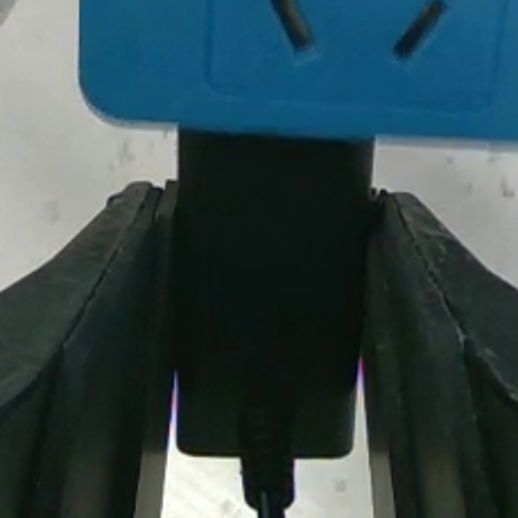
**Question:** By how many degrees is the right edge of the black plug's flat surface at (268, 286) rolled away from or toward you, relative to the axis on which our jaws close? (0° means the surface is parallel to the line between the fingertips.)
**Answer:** 0°.

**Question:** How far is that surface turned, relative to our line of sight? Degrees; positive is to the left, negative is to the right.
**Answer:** 0

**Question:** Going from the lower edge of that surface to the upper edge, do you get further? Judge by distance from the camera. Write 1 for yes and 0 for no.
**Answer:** 0

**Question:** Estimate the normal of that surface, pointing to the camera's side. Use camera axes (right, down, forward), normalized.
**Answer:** (-0.02, 0.43, -0.90)

